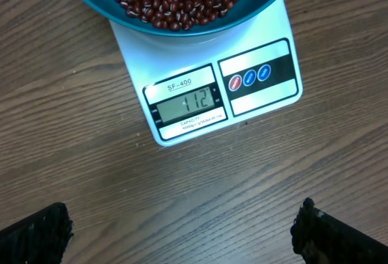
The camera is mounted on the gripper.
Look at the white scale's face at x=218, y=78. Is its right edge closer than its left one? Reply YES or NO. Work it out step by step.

Normal (right, down, forward): [0.09, 0.24, -0.97]
Result: NO

